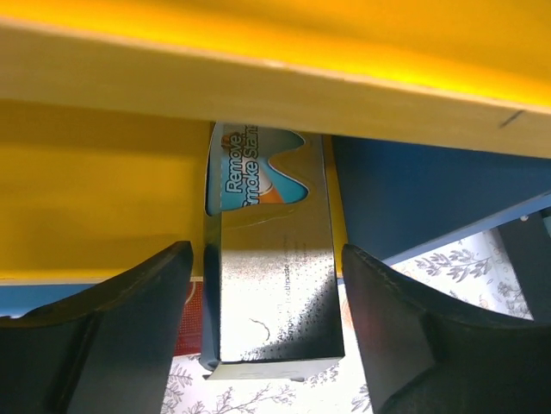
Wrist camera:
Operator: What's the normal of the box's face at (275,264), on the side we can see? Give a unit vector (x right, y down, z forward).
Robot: [0.28, -0.39, -0.88]
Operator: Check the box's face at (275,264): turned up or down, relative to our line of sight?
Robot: Up
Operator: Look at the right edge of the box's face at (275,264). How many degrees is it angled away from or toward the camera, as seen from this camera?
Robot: Away by 17°
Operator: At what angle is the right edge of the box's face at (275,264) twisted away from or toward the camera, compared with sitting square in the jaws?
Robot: Away by 15°
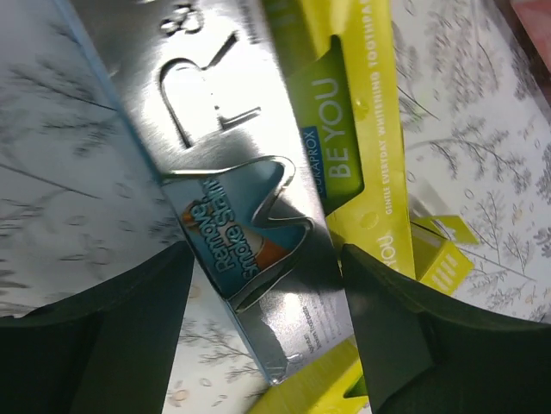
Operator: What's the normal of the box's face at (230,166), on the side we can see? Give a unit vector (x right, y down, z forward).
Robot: [0.37, 0.32, -0.87]
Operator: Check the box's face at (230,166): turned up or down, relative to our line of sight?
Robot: Down
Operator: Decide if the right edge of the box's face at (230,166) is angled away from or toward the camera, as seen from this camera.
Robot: Away
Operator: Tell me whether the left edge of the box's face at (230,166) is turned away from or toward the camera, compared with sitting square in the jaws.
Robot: Toward
